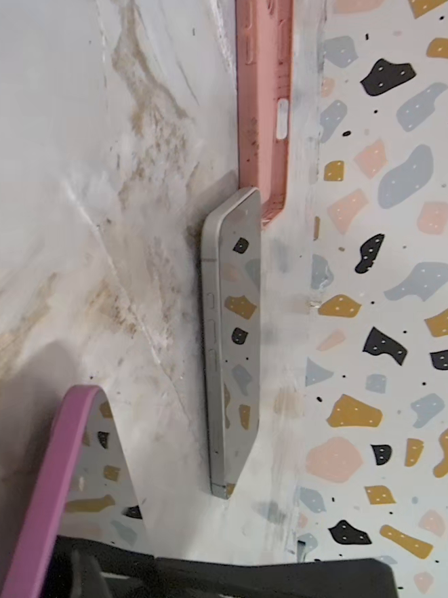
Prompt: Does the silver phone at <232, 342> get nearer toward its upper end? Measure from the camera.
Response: yes

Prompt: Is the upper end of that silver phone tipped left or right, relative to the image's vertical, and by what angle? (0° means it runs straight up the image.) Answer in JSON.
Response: {"direction": "none", "degrees": 0}

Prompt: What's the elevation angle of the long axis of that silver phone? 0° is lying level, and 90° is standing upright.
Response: 1 degree

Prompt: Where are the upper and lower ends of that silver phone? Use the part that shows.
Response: <234, 188> and <231, 499>

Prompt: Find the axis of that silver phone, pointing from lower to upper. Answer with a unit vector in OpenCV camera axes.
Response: (-0.01, -0.96, -0.28)

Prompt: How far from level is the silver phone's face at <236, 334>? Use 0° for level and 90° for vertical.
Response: 3 degrees

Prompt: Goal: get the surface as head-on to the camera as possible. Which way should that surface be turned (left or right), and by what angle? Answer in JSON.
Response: {"turn": "left", "degrees": 73}

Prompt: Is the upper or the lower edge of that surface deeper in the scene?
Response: lower

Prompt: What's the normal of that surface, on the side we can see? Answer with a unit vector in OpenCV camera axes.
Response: (0.94, 0.08, -0.32)

